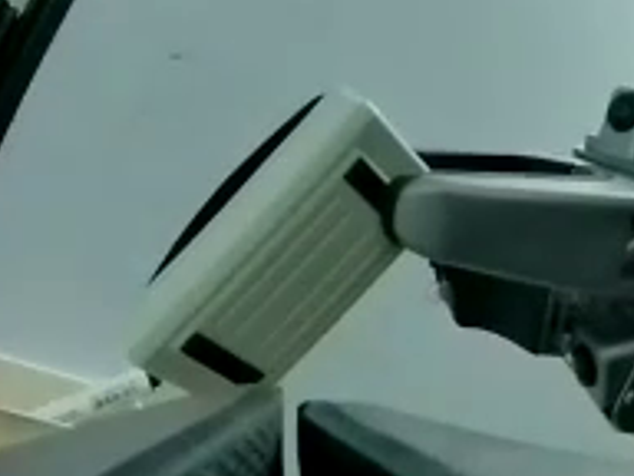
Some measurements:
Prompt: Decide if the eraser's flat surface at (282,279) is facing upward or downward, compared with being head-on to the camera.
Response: Down.

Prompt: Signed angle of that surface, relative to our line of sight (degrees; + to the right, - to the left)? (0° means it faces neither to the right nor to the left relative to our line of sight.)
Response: 16

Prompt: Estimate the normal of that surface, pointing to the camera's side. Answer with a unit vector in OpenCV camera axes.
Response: x=0.31, y=0.35, z=-0.88

